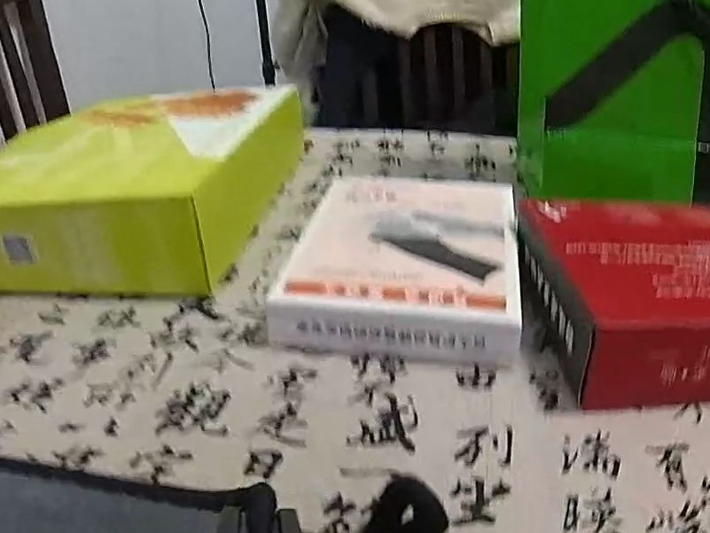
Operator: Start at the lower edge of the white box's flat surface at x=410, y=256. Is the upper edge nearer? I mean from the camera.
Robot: no
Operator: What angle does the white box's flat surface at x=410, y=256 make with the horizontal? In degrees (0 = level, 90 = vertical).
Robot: 1 deg
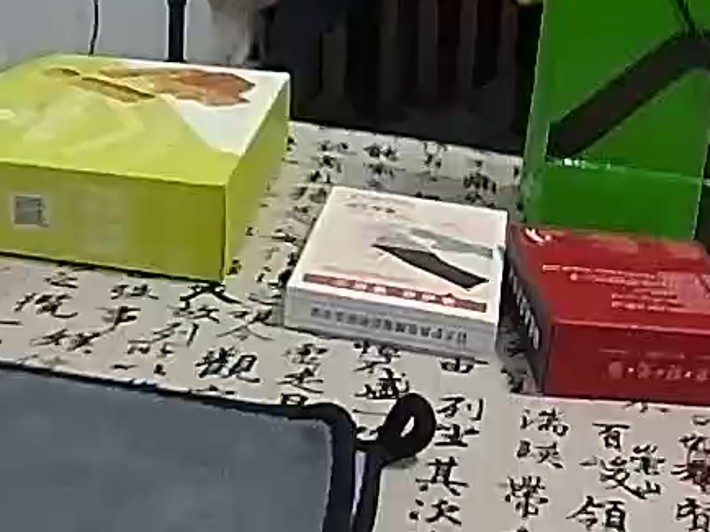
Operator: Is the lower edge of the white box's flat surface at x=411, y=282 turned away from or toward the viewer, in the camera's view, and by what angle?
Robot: toward the viewer by 64 deg
